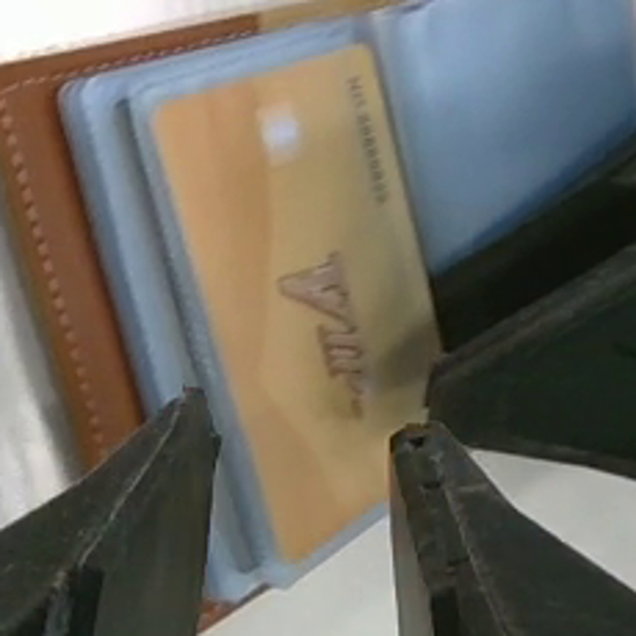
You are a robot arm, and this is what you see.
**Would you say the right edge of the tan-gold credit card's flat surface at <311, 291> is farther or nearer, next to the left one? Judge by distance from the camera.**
Farther

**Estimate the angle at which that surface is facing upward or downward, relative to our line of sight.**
0 degrees

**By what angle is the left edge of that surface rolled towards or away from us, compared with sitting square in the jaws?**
43 degrees towards

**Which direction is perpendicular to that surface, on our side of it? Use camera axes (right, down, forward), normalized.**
x=0.66, y=0.02, z=-0.75

